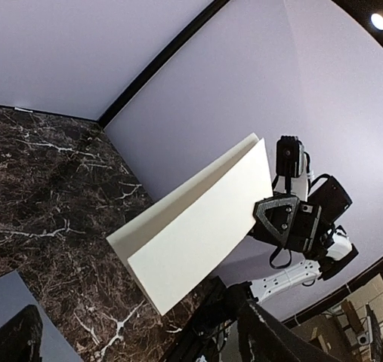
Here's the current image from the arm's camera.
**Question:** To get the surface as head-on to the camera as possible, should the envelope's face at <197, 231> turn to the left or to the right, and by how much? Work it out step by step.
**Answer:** Normal (right, down, forward): x=0.70, y=0.14, z=-0.70
Result: Turn it 48° to the left.

